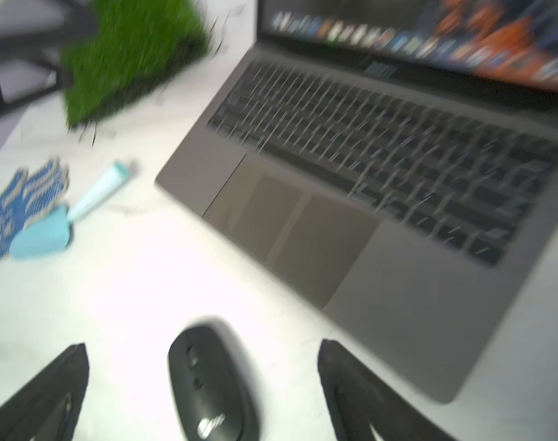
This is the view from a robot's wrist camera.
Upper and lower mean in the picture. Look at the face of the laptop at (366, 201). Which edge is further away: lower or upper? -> the upper edge
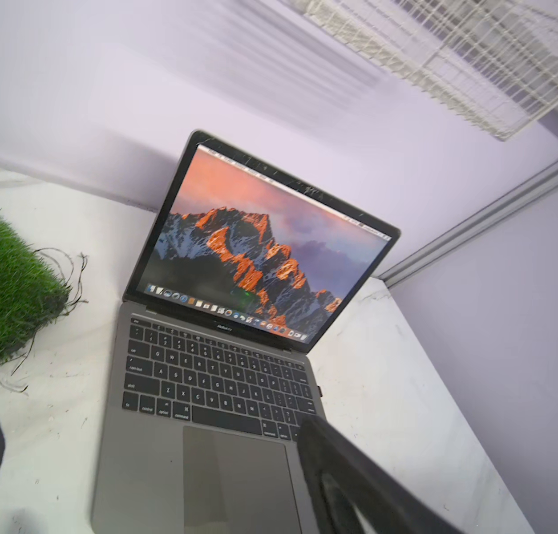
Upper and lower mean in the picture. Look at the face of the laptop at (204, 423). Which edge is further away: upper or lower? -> the upper edge
